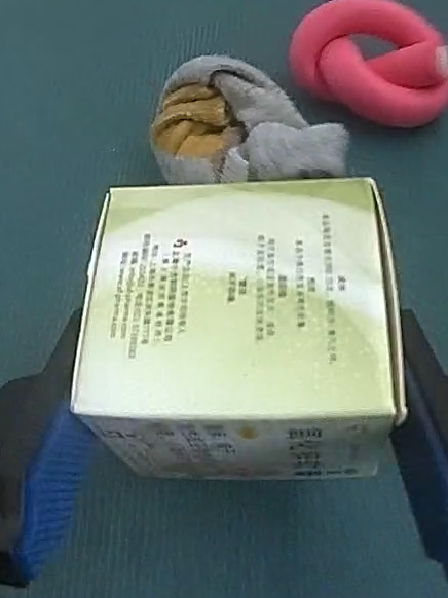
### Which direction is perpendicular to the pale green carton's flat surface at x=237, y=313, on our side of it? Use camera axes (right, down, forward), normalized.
(-0.13, -0.47, -0.88)

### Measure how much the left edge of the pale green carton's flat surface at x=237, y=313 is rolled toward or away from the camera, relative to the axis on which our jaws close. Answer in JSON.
{"direction": "away", "degrees": 7}

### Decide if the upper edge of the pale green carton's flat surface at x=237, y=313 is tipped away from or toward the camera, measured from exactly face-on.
away

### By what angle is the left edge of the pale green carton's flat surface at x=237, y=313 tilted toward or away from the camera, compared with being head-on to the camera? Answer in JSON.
{"direction": "away", "degrees": 7}

